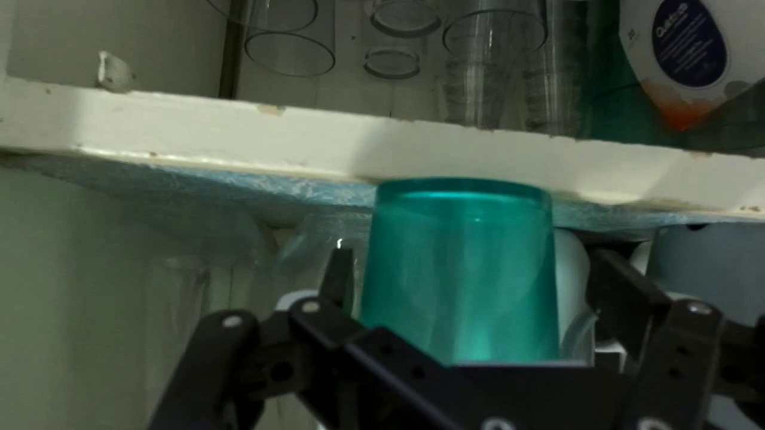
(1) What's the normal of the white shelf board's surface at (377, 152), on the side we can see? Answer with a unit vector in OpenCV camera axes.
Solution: [0.12, -0.03, -0.99]
